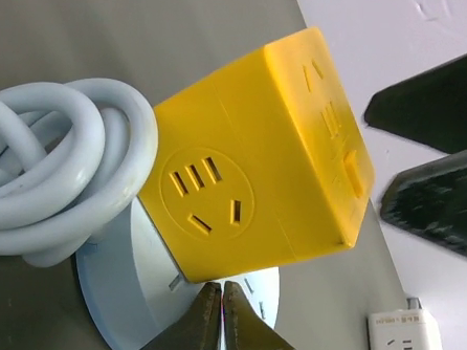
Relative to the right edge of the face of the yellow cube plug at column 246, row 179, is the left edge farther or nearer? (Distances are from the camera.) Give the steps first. Normal (right, down, forward): (-0.38, 0.36, -0.85)
Result: Farther.
